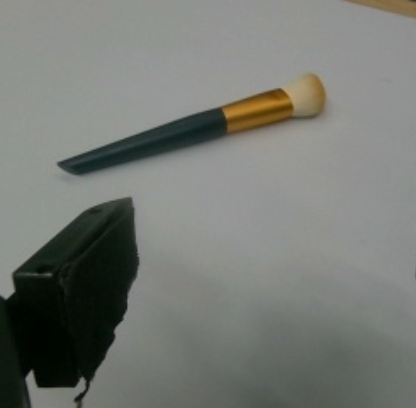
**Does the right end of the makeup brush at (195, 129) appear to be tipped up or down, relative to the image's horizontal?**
Up.

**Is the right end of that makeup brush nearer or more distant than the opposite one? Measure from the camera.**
More distant.

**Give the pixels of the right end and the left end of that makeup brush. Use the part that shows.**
(324, 90) and (61, 170)

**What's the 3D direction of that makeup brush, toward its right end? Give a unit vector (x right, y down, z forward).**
[0.93, -0.34, 0.18]

